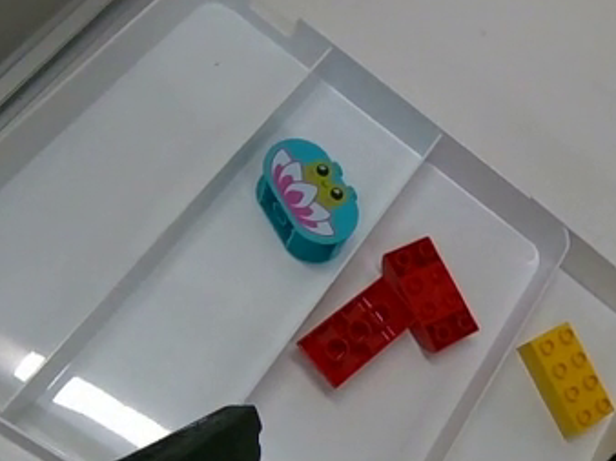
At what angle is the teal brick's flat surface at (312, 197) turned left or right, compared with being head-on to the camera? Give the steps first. Normal (right, down, forward): (0.17, -0.38, -0.91)
Result: 11 deg right
